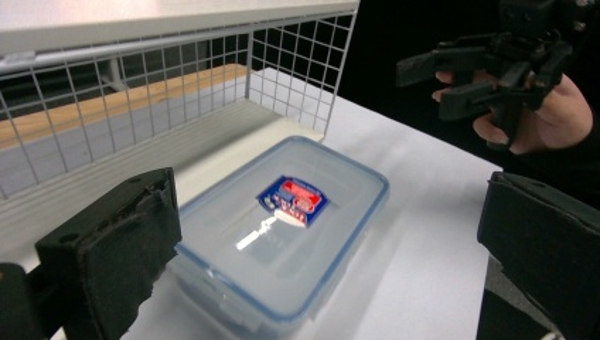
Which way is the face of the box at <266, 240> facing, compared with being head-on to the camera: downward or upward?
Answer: Up
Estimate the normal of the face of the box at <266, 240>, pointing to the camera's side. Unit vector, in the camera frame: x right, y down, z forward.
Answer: (0.18, -0.77, -0.61)
